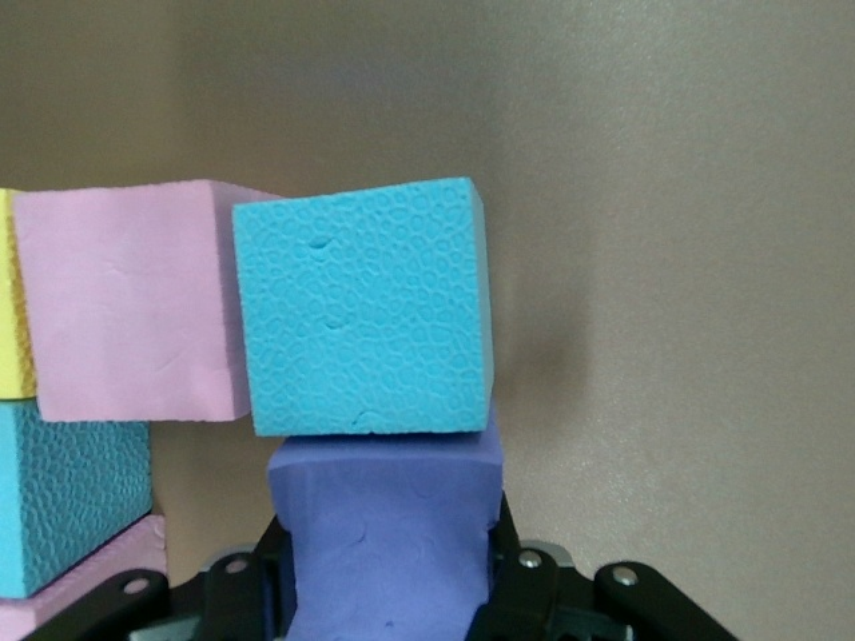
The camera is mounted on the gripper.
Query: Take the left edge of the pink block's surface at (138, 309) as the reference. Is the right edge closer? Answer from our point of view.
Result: yep
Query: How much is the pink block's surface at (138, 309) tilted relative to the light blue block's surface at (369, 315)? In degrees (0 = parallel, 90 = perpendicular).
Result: 2 deg
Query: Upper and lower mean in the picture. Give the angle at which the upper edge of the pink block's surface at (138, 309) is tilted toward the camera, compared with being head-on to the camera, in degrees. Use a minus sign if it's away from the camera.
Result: 6
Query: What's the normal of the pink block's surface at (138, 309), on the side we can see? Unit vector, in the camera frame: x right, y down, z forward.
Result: (-0.15, 0.10, -0.98)
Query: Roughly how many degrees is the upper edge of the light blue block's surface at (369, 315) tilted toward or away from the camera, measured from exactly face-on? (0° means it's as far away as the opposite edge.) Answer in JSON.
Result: {"direction": "toward", "degrees": 4}
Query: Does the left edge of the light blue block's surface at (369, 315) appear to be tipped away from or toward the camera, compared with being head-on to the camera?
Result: away
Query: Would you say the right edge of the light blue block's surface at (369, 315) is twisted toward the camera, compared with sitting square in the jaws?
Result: yep
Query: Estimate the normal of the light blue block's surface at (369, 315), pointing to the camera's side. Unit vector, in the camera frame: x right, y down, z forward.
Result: (-0.17, 0.08, -0.98)
